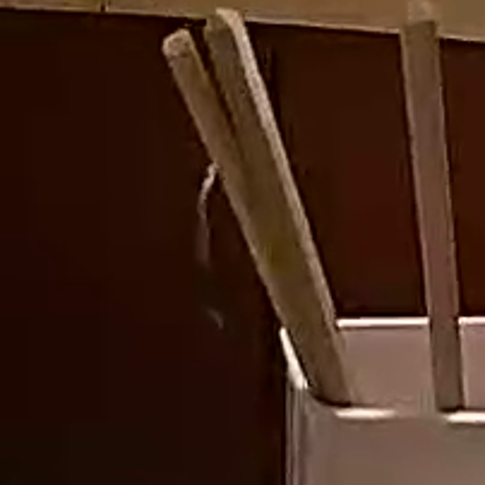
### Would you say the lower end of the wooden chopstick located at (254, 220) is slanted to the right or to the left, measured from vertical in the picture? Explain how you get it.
Ends: lower (337, 407); upper (172, 32)
Result: right

